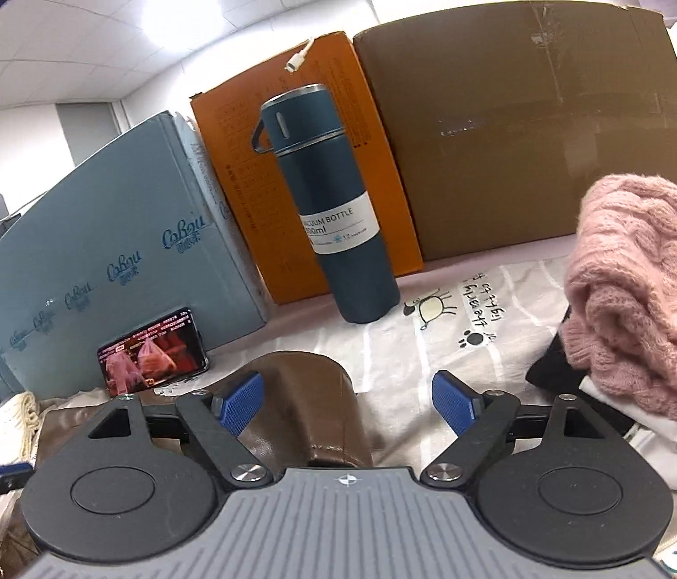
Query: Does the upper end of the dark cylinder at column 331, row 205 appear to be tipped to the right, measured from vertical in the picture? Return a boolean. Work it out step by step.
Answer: Ends: upper column 285, row 92; lower column 377, row 319
Result: False
